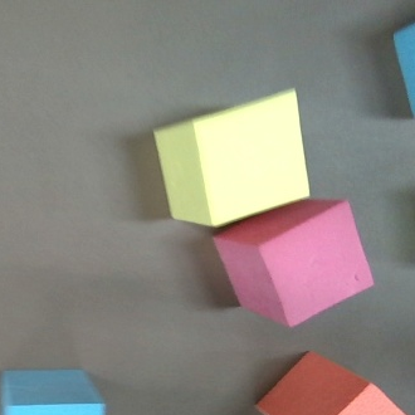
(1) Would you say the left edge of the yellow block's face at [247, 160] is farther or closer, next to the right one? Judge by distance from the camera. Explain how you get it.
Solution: Normal (right, down, forward): x=0.43, y=0.07, z=-0.90
Result: closer
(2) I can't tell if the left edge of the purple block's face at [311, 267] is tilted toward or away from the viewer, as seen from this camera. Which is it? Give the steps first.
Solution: Normal (right, down, forward): x=0.42, y=0.04, z=-0.91
Result: toward
